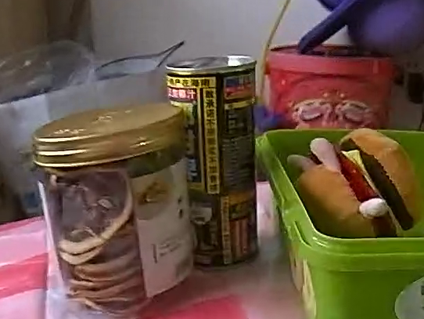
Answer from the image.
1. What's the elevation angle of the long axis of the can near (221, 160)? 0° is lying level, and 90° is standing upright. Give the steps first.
Ends: upper (212, 56); lower (232, 265)
Axis, lower to upper (right, down, forward): [-0.11, -0.96, -0.27]
Up: [-0.06, -0.95, -0.30]
Result: 87 deg
